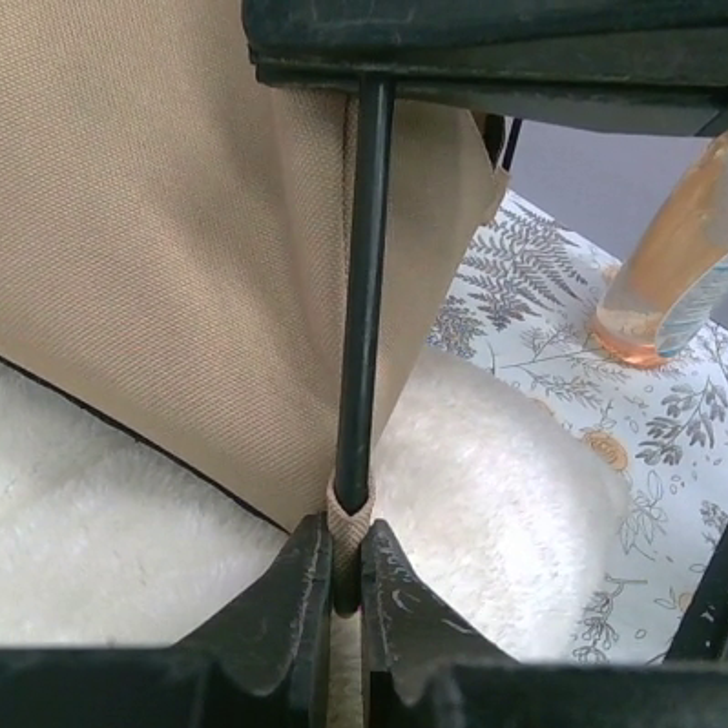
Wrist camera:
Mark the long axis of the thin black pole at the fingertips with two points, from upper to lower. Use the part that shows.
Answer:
379,78 and 348,513
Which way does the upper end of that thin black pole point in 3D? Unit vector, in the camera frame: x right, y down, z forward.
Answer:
(0.07, -0.98, -0.16)
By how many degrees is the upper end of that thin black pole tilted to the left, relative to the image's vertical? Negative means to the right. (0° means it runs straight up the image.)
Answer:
-4
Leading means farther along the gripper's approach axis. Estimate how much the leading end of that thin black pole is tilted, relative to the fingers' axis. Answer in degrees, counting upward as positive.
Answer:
56
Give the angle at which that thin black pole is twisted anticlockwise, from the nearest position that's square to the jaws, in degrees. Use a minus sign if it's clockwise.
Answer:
-4
